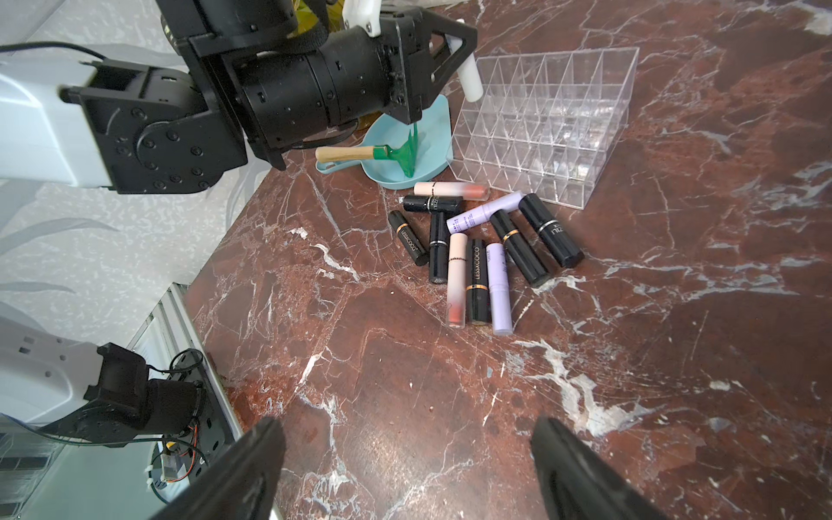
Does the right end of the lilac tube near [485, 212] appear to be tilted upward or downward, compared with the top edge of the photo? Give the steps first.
Ends: right [524, 194]; left [448, 229]
Result: up
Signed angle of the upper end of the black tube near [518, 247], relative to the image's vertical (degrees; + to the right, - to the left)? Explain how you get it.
Ends: upper [495, 212]; lower [542, 284]
Result: -33
